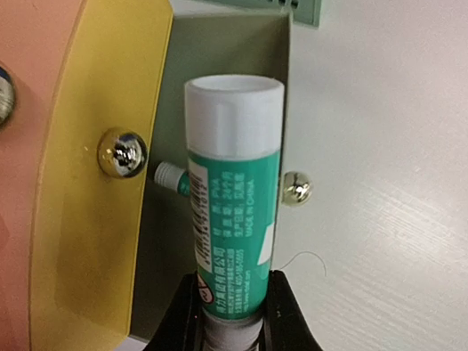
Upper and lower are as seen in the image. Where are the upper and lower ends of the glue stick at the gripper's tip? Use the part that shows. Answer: (231, 74) and (233, 350)
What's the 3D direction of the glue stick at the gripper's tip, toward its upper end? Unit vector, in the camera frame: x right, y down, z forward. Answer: (-0.01, -0.90, -0.43)
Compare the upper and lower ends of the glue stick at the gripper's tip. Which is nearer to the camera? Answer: upper
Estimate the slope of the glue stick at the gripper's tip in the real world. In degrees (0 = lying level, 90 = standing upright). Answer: 31 degrees
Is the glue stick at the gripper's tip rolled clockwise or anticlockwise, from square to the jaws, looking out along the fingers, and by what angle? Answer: anticlockwise by 1 degree
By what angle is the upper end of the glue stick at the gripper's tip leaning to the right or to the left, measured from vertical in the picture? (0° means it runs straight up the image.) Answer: 0 degrees
